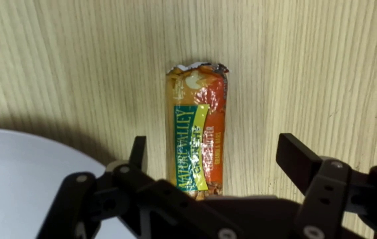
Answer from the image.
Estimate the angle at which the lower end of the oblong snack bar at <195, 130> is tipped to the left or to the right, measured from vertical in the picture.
0°

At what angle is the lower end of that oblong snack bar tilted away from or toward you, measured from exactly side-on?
away from me by 18°

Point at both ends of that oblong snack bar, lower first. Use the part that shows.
<195, 199> and <195, 62>

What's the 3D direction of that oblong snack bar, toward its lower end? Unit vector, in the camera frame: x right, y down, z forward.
[0.00, 0.97, 0.24]

